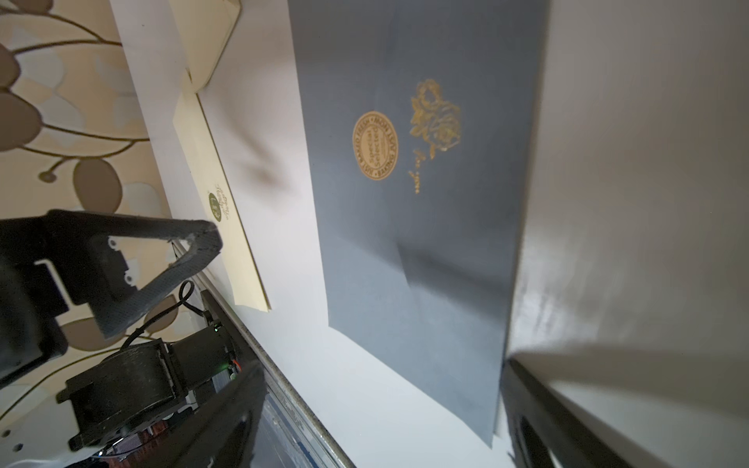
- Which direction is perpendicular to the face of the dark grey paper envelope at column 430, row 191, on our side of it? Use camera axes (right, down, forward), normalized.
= [-0.68, 0.29, -0.68]
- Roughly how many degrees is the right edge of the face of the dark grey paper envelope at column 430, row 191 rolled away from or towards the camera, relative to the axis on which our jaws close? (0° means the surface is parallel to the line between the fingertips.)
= 41 deg towards
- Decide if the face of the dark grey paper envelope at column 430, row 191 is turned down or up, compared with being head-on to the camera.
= down
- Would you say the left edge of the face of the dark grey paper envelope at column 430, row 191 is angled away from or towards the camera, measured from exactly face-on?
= away
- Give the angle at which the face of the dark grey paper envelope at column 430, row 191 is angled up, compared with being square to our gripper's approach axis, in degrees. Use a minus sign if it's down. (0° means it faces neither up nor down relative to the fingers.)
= 4
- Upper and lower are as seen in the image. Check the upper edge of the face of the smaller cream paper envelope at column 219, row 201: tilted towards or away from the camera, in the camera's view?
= towards
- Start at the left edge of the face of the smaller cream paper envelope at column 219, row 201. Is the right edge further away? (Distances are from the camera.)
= no
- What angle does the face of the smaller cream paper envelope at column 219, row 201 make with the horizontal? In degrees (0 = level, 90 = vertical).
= 0 deg
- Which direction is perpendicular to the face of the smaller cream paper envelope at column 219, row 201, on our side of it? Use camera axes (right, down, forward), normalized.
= [-0.68, 0.29, -0.67]
